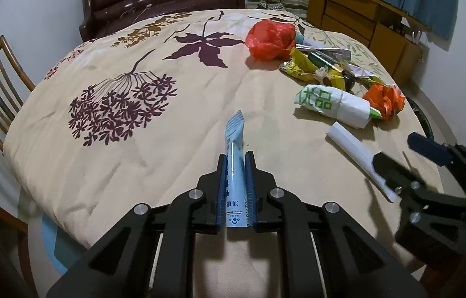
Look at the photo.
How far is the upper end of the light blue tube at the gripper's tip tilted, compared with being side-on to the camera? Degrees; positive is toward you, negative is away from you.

-44

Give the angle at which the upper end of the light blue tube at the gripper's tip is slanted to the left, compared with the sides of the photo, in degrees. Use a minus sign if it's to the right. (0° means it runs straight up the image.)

2

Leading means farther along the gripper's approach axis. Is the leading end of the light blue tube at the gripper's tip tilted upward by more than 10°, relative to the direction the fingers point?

yes

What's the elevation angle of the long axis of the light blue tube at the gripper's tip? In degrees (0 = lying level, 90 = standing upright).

14°

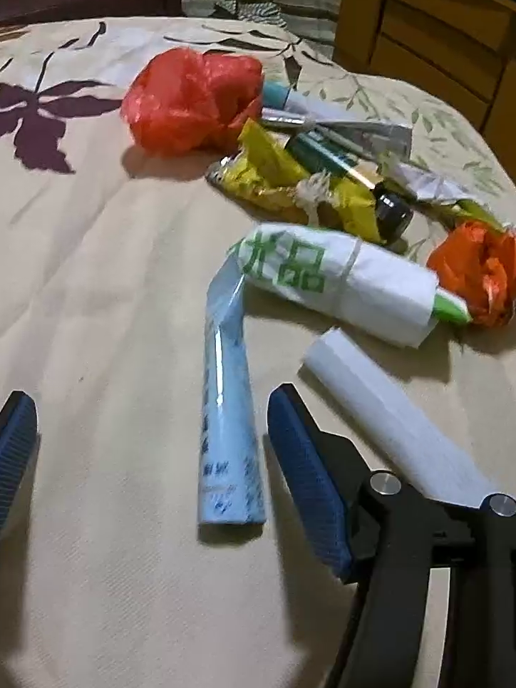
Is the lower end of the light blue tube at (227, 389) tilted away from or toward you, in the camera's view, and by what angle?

33° toward

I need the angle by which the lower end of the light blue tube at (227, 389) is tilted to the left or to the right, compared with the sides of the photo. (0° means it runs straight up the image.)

1° right

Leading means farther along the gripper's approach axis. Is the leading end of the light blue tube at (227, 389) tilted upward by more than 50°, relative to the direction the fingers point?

no

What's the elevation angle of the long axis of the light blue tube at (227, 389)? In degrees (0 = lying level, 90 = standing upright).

2°

